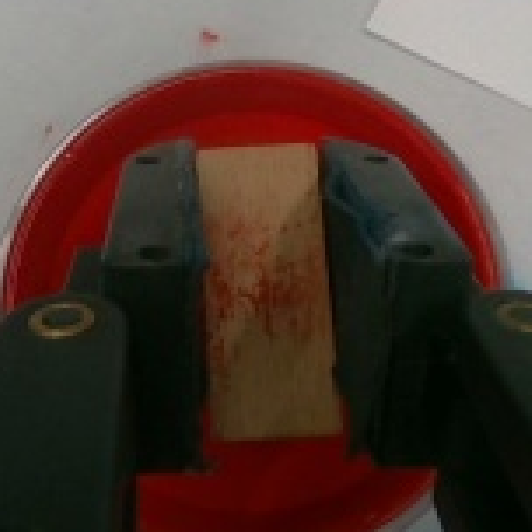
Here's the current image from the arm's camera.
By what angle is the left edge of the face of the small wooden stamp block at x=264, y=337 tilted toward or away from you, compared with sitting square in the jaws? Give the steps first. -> Normal (right, down, forward): (0.06, -0.03, -1.00)
Line between the fingertips: (1.00, 0.00, 0.06)
Result: 0 deg
